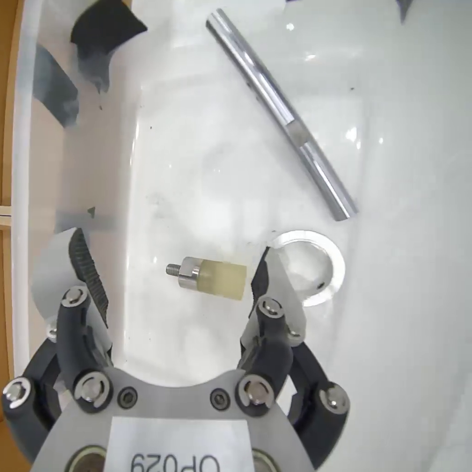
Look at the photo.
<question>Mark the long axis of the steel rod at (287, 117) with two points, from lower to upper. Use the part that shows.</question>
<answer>(348, 218) and (213, 10)</answer>
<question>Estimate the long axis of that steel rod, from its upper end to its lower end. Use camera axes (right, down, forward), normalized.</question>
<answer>[0.50, 0.86, 0.09]</answer>
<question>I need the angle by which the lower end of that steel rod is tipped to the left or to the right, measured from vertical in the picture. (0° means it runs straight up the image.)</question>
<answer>to the right by 33°</answer>
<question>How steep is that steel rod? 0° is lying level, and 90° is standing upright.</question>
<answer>8°</answer>
